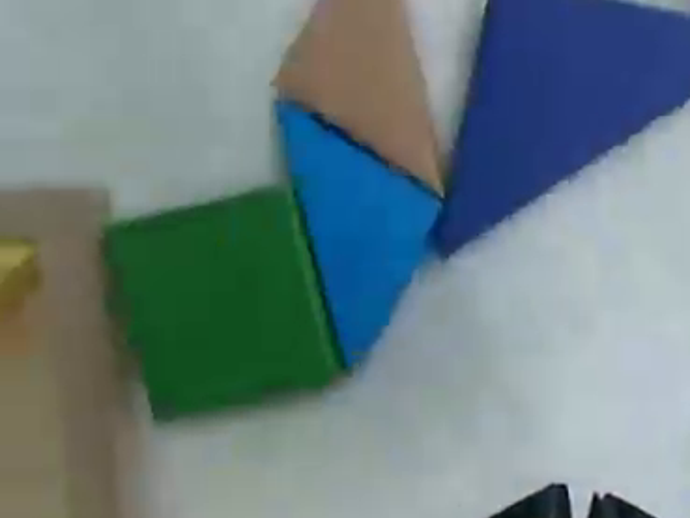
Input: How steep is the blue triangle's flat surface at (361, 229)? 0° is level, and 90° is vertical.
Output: 2 deg
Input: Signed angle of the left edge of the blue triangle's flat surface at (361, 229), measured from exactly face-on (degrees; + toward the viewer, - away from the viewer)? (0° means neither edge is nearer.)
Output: -15
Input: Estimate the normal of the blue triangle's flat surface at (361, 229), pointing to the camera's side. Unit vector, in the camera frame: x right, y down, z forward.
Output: x=-0.27, y=0.01, z=-0.96
